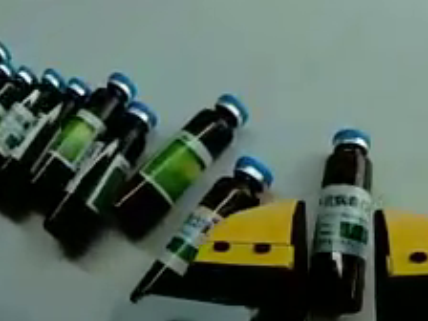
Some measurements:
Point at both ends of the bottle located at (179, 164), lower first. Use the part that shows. (119, 227) and (239, 102)
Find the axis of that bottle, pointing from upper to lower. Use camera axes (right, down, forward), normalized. [-0.64, 0.70, -0.30]
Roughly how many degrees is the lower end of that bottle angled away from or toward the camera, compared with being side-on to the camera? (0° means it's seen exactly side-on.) 14° toward.
